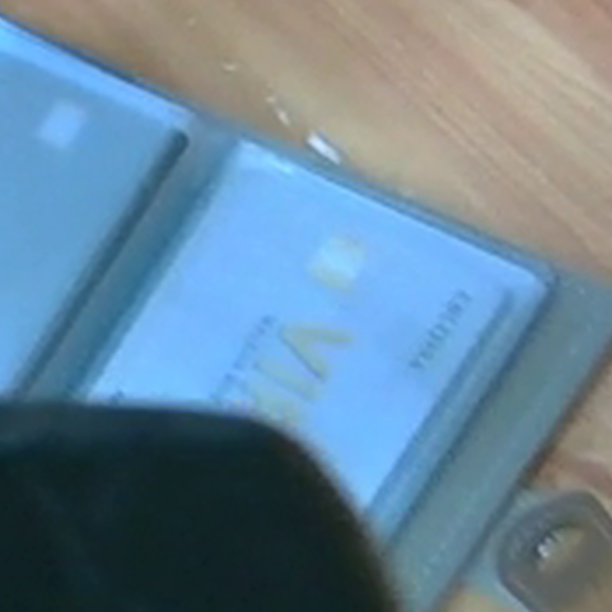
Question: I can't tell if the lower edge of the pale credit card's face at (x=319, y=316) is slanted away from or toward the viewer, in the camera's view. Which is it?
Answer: toward

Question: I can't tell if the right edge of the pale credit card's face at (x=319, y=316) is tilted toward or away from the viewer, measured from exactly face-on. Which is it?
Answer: toward

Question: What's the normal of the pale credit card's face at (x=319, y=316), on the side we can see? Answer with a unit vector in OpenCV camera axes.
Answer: (-0.16, -0.22, -0.96)

